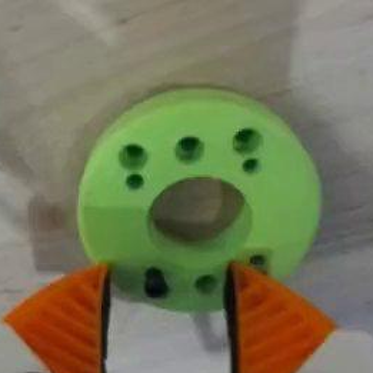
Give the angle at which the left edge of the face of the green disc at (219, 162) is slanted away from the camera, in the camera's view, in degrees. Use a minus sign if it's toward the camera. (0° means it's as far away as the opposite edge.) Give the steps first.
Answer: Normal (right, down, forward): x=0.05, y=0.43, z=-0.90
Result: -7
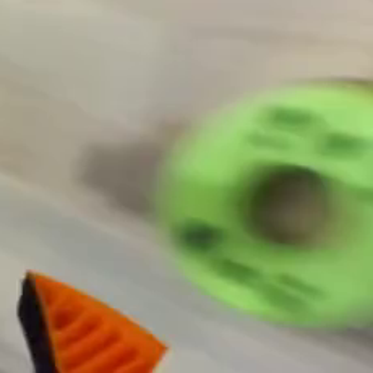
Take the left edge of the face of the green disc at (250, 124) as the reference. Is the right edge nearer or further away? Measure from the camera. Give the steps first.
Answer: Normal (right, down, forward): x=-0.38, y=0.24, z=-0.89
Result: nearer
